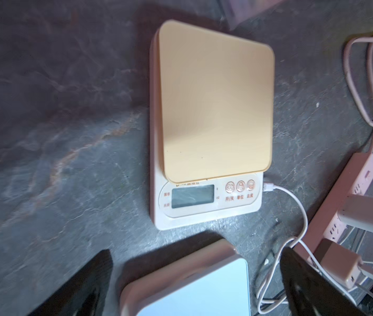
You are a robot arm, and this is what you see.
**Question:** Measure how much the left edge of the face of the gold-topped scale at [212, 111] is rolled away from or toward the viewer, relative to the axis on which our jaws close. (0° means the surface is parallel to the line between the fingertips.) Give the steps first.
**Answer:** Normal (right, down, forward): x=0.41, y=0.12, z=-0.90
Line between the fingertips: x=1.00, y=0.00, z=-0.05
Result: 27 deg toward

